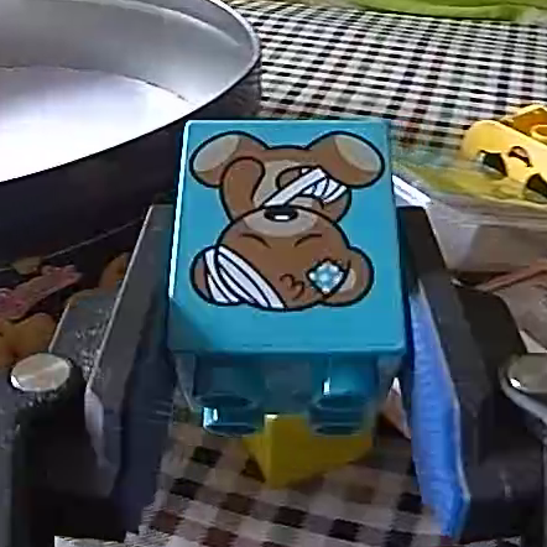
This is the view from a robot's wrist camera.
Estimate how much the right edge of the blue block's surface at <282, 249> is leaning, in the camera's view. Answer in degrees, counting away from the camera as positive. -2
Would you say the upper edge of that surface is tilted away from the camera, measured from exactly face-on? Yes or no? yes
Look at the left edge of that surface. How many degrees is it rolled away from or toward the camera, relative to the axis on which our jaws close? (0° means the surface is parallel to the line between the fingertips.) 2° away
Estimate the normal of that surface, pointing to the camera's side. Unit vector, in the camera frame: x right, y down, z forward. (-0.04, -0.42, -0.91)
